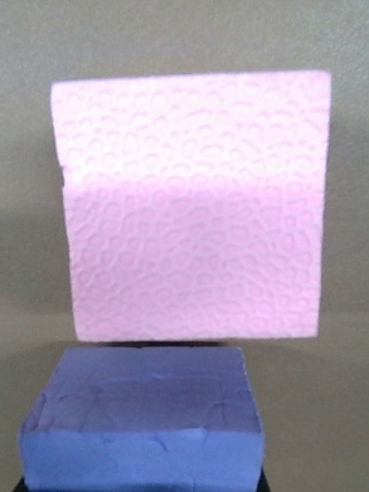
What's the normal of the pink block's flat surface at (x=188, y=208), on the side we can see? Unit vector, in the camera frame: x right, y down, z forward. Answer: x=-0.01, y=0.21, z=-0.98
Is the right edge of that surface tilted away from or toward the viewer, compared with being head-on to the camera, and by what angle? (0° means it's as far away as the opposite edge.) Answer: 0 degrees
